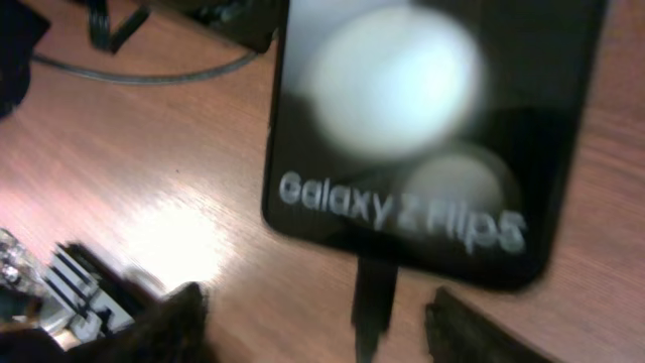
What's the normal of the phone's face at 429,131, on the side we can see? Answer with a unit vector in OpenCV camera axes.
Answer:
[-0.39, 0.05, -0.92]
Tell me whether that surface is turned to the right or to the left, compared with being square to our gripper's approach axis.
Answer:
left
